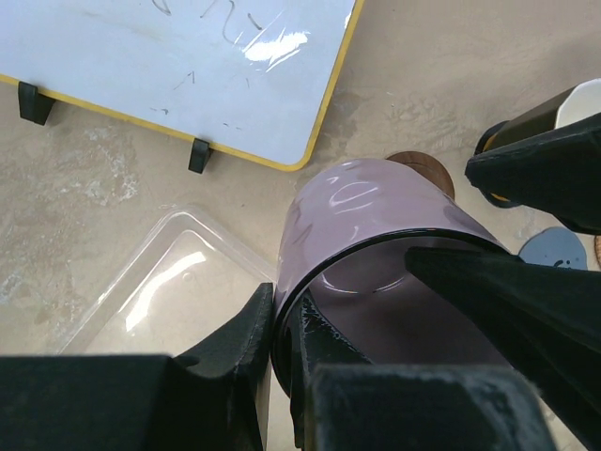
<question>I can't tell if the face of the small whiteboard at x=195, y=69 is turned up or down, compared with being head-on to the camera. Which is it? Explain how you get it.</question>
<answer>Normal (right, down, forward): x=-0.06, y=0.50, z=-0.86
Result: down</answer>
